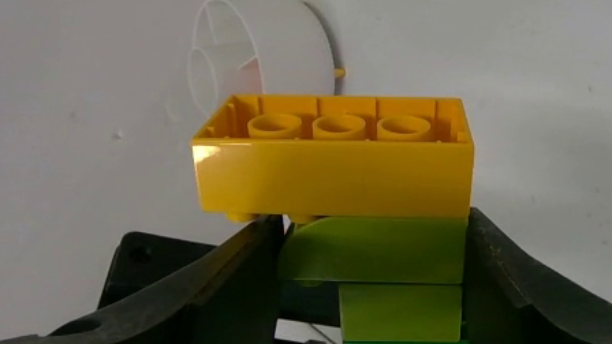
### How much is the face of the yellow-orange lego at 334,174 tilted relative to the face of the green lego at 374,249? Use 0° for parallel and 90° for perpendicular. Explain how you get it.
Normal (right, down, forward): (-0.16, 0.47, -0.87)
Other normal: (-0.14, 0.47, -0.87)
Result: 1 degree

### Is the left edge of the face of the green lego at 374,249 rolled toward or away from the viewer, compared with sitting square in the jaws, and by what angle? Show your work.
Normal (right, down, forward): (-0.14, 0.47, -0.87)
Line between the fingertips: (0.99, -0.01, -0.16)
Result: 0 degrees

